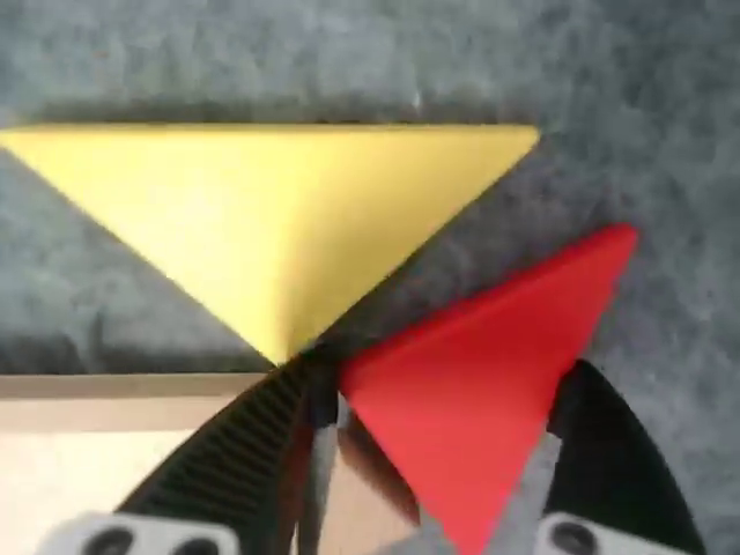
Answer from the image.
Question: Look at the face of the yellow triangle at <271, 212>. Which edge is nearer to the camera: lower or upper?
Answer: Upper

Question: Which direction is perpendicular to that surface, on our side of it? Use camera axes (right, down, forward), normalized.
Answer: x=0.00, y=0.41, z=-0.91

